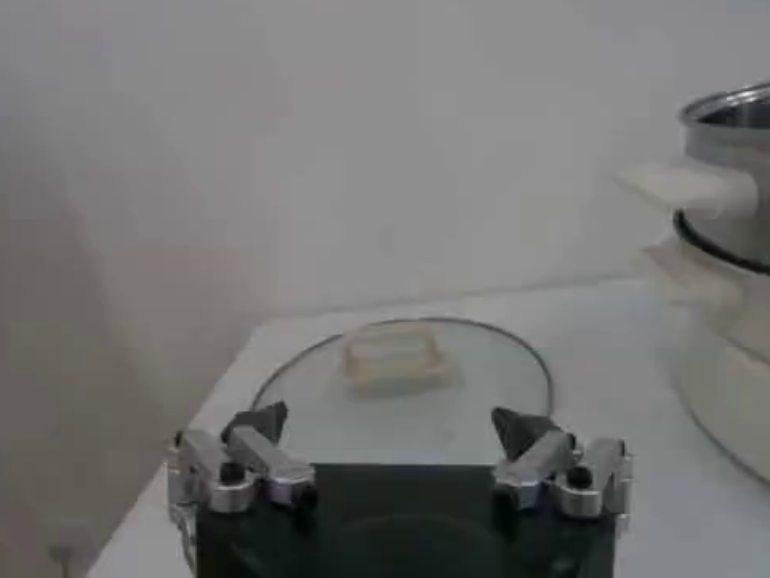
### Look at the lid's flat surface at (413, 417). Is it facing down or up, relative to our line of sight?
Up

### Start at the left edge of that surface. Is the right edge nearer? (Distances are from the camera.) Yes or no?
Yes

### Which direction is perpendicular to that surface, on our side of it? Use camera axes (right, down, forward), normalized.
x=-0.19, y=-0.89, z=-0.41

